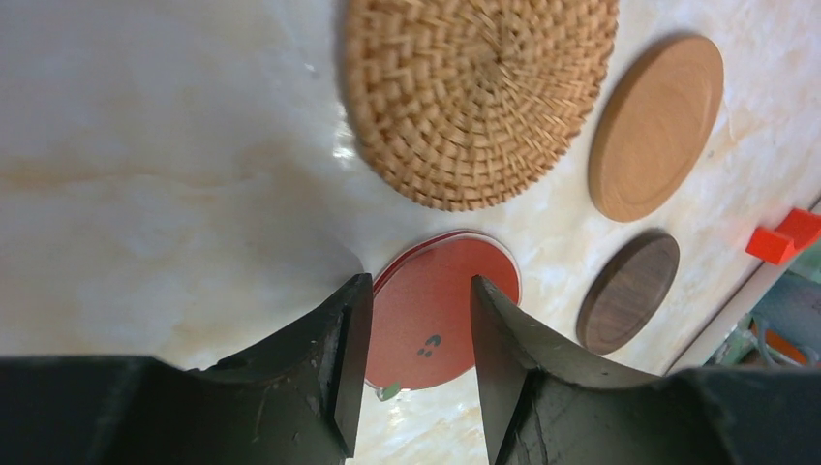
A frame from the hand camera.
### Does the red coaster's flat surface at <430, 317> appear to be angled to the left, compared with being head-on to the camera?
No.

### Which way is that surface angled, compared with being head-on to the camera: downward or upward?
Down.

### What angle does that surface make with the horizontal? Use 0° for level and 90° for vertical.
1 degree.

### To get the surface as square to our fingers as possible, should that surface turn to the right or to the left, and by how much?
Turn it left by 32 degrees.

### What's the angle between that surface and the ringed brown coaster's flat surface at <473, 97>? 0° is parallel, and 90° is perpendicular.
0 degrees.

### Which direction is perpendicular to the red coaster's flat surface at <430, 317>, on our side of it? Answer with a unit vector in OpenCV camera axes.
[0.49, 0.44, -0.75]

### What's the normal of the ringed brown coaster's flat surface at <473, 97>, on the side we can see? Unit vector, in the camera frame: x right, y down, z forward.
[0.50, 0.44, -0.75]

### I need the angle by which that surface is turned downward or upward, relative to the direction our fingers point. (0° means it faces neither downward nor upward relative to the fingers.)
Up by 19 degrees.

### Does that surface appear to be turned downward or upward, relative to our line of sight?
Down.

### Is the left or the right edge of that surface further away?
Right.

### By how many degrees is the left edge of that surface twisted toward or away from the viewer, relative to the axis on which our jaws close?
Toward by 31 degrees.

